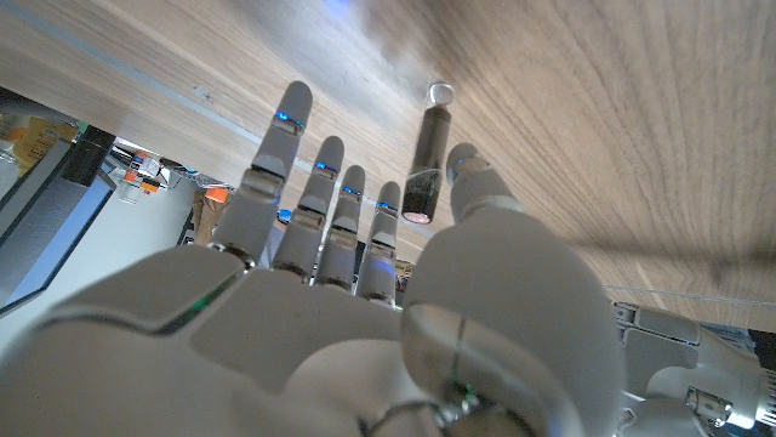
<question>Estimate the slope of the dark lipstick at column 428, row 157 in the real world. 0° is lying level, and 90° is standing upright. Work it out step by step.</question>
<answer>Ends: upper column 443, row 83; lower column 415, row 223
Axis, lower to upper (right, down, forward): [0.23, -0.92, 0.33]
Up: [-0.24, 0.93, -0.28]
Result: 87°</answer>
